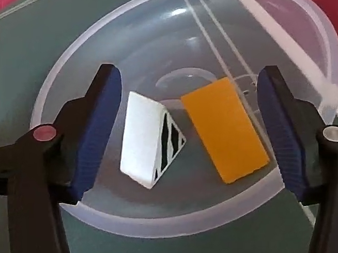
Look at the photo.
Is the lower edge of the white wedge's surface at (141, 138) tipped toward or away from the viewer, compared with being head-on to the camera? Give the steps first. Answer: Normal (right, down, forward): (-0.61, 0.17, -0.77)
Result: away
